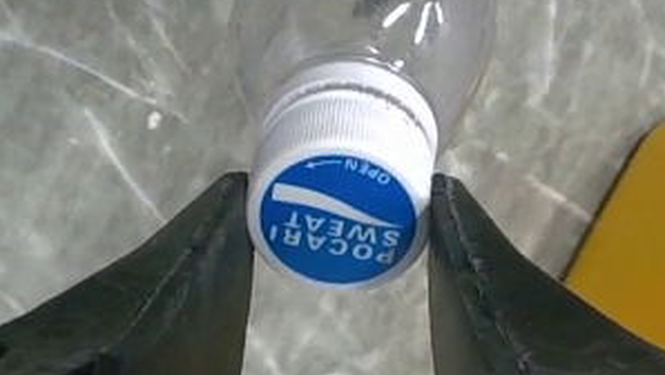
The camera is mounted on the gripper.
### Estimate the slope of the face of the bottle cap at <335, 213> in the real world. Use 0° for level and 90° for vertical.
27°.

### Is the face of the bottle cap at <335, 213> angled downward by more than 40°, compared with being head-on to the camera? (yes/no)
No.

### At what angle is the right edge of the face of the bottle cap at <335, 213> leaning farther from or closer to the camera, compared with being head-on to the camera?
4° closer to the camera.

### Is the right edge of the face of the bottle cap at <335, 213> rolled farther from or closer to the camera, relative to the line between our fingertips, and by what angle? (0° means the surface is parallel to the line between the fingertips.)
1° closer to the camera.

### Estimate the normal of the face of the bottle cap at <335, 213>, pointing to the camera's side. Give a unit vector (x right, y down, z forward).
[-0.07, 0.47, -0.88]

